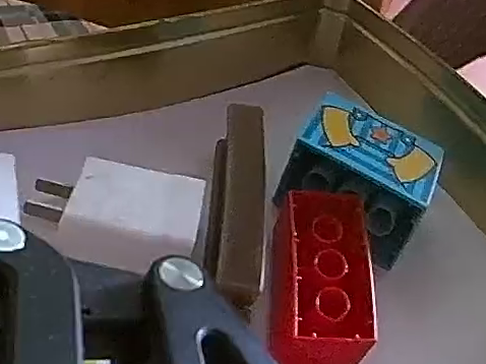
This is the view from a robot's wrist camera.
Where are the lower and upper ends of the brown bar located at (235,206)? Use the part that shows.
(219,309) and (242,102)

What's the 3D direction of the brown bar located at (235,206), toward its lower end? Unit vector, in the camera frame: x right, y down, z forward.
(-0.02, 0.67, -0.74)

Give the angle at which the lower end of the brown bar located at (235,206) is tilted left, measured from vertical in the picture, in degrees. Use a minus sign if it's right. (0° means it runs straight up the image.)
7

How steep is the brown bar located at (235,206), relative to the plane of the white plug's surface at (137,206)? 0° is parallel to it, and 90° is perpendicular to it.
1 deg

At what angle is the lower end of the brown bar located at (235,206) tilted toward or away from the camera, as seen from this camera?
47 deg toward

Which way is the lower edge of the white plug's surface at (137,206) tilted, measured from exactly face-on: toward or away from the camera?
toward

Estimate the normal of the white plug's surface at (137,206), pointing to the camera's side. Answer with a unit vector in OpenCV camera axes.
(0.26, -0.72, -0.64)

